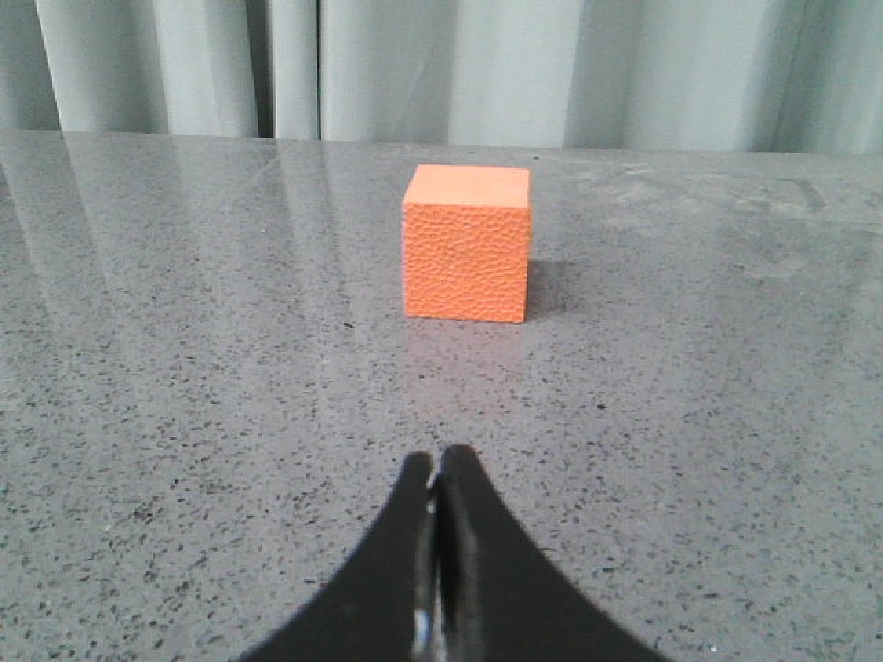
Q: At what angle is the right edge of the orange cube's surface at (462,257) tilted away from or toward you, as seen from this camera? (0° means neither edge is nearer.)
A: 5 deg toward me
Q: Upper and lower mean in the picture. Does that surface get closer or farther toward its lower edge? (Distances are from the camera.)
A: farther
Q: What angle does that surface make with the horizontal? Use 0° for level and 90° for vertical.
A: 88 deg
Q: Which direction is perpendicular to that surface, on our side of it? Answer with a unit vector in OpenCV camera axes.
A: x=-0.11, y=0.51, z=-0.85
